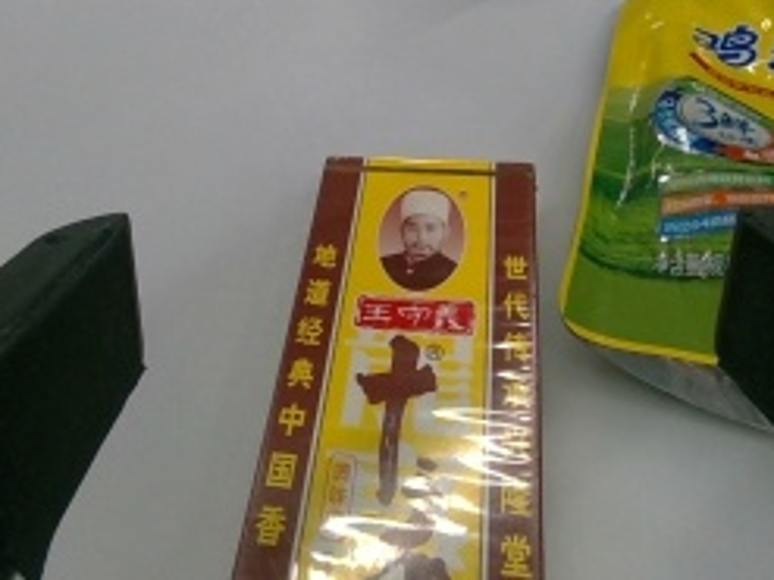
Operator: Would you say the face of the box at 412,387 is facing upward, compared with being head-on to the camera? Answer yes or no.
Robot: Yes.
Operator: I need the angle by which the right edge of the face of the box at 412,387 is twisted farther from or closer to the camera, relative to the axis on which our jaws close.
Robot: 5° closer.
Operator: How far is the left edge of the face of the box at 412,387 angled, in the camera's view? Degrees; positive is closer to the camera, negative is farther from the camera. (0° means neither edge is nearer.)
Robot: -1
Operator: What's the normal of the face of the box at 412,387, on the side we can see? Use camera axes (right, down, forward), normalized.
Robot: (-0.05, -0.53, -0.85)
